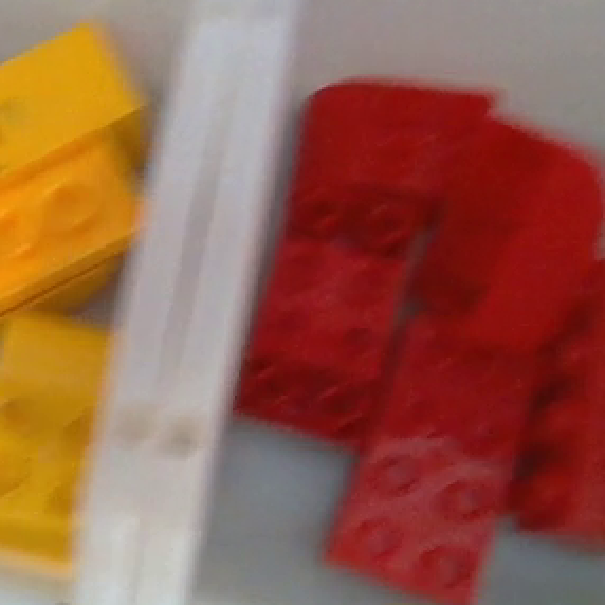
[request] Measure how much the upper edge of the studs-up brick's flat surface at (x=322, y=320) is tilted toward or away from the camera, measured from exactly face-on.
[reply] 19 degrees away
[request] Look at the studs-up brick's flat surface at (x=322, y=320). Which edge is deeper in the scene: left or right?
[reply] right
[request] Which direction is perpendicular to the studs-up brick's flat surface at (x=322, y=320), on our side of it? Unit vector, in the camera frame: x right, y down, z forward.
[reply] [0.19, -0.34, -0.92]
